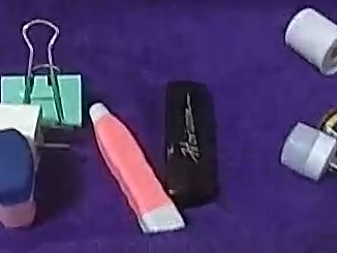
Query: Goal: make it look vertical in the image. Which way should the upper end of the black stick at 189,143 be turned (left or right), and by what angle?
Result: Turn it right by 3 deg
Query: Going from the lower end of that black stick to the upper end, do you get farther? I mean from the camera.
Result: Yes
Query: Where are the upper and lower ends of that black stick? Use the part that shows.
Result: 185,80 and 193,207
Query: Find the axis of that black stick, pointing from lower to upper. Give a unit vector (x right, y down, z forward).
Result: [-0.02, -0.71, 0.71]
